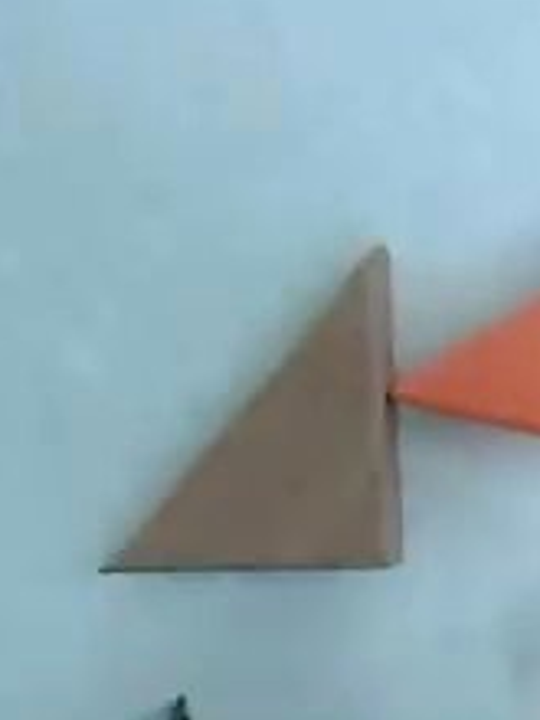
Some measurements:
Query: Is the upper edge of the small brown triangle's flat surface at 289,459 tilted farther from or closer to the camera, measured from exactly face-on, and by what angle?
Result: Farther from the camera by 5°
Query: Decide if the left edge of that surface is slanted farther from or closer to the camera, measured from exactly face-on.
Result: Farther from the camera
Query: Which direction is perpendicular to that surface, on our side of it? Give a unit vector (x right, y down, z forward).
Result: x=-0.43, y=-0.13, z=-0.89
